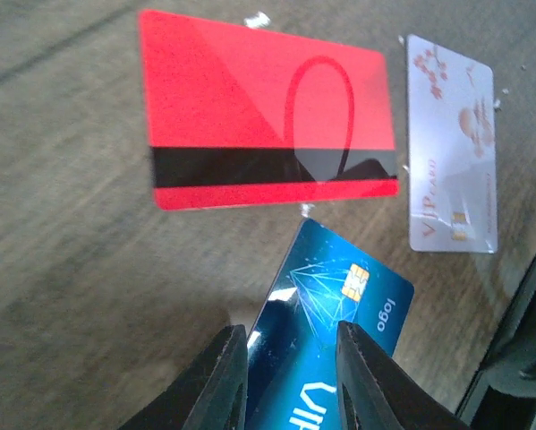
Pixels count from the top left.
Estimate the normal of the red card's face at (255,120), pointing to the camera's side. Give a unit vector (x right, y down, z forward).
[0.41, -0.08, -0.91]
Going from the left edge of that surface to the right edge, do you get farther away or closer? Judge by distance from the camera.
farther away
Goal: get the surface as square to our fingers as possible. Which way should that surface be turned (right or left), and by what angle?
turn it 31 deg left
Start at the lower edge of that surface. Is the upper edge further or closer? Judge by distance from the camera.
further
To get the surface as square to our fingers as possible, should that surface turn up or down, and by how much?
turn it 29 deg down
